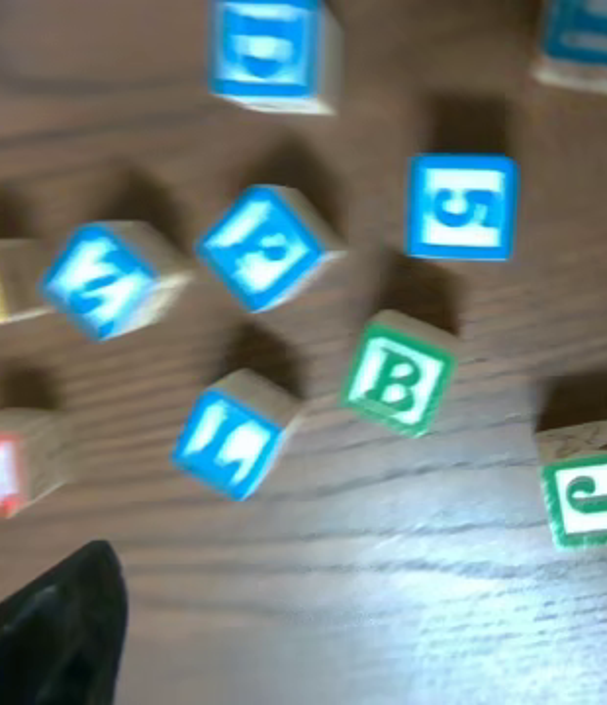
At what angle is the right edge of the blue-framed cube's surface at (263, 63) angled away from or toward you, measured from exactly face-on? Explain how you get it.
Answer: Normal (right, down, forward): x=-0.28, y=0.18, z=-0.94
Result: Toward by 20°.
